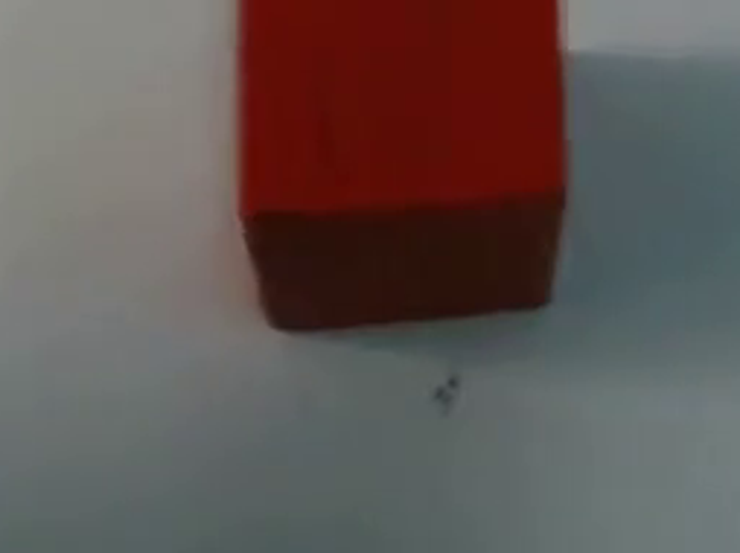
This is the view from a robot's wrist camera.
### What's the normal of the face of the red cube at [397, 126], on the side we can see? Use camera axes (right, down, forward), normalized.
x=-0.05, y=-0.41, z=-0.91

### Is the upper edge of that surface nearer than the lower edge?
No.

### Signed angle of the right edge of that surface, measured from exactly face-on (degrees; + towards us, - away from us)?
2

